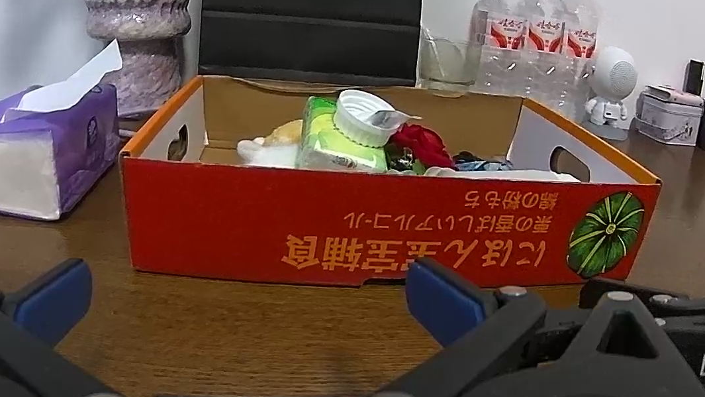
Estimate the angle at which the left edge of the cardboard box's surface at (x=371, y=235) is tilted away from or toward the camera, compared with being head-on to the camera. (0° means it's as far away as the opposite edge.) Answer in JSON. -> {"direction": "toward", "degrees": 8}
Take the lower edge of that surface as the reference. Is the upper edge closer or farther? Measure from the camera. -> closer
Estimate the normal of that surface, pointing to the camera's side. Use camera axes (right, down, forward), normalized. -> x=0.10, y=0.46, z=-0.88
